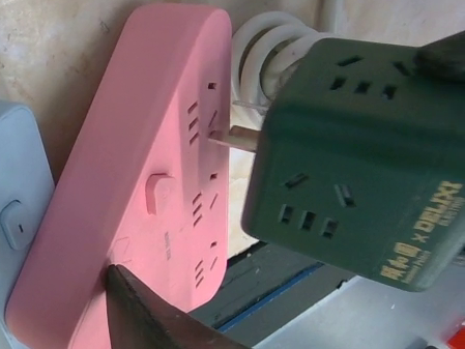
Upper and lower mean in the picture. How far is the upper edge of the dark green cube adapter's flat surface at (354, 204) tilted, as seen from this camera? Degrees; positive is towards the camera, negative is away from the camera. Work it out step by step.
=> Normal (right, down, forward): [-0.35, 0.52, -0.78]
Result: 35
